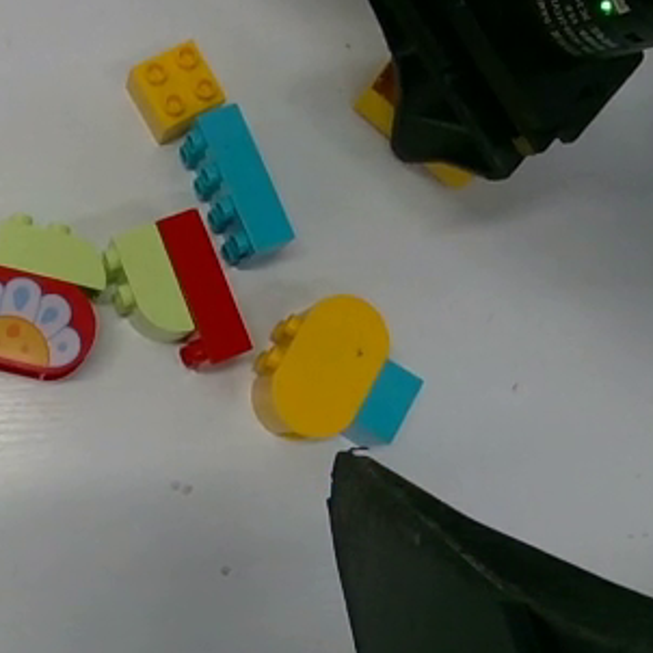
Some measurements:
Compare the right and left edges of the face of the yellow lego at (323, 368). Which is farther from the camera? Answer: The right edge
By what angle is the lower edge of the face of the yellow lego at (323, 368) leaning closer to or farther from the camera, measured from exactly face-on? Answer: Closer to the camera by 7°
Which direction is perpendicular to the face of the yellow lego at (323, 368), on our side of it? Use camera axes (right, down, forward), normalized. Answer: x=0.32, y=-0.17, z=-0.93
